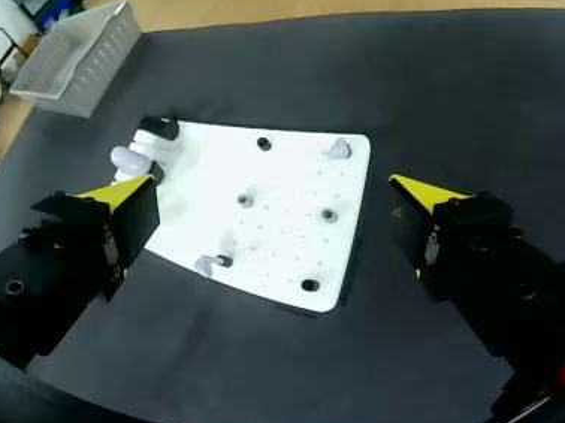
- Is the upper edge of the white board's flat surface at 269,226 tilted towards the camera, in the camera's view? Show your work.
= Normal (right, down, forward): (-0.36, -0.28, -0.89)
Result: No.
